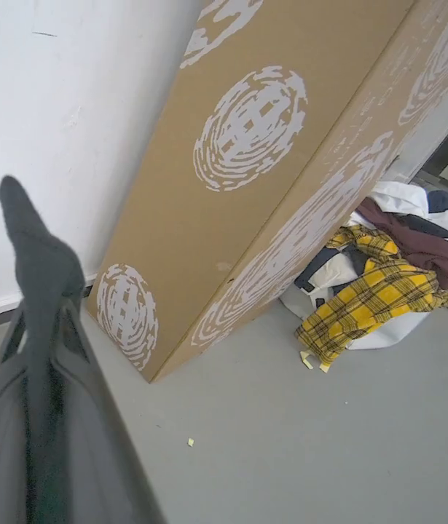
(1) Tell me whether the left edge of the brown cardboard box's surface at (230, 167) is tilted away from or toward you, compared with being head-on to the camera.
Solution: away
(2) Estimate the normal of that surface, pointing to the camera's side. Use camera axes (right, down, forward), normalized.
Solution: (-0.53, 0.23, -0.81)
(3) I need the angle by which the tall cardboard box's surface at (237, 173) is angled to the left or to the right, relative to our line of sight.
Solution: left by 30°
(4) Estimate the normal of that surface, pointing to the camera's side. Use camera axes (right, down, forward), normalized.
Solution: (-0.53, 0.23, -0.81)
